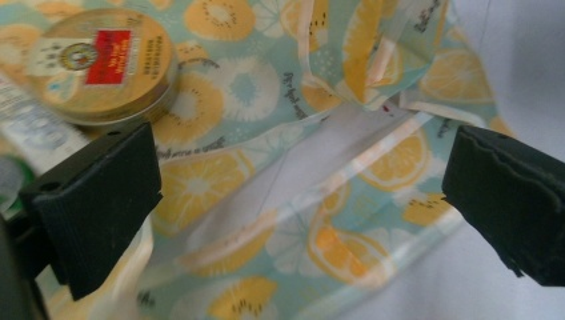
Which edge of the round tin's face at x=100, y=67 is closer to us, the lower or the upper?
Lower

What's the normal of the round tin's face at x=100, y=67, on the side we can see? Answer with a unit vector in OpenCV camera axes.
[0.10, -0.40, -0.91]

